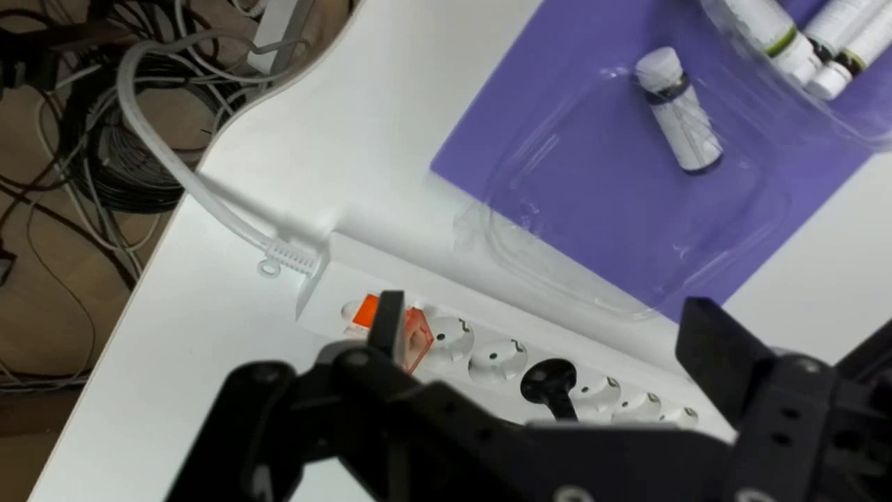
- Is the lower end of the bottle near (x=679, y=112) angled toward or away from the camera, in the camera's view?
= Away.
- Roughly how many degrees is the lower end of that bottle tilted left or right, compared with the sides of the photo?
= 26 deg right.
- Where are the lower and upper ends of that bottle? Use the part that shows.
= (x=708, y=171) and (x=650, y=52)
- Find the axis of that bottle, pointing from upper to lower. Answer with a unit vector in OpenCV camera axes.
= x=0.60, y=0.66, z=0.45
